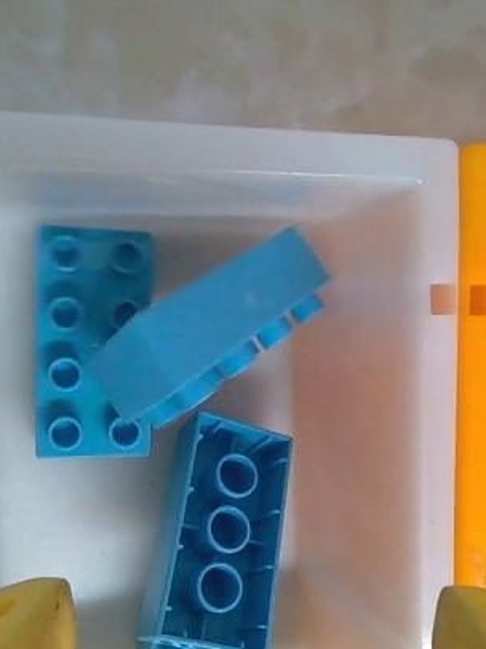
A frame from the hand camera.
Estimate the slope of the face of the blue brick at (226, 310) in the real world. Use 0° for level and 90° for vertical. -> 6°
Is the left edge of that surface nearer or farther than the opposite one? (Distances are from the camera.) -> nearer
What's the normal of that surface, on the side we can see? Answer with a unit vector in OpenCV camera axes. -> x=0.33, y=-0.09, z=-0.94
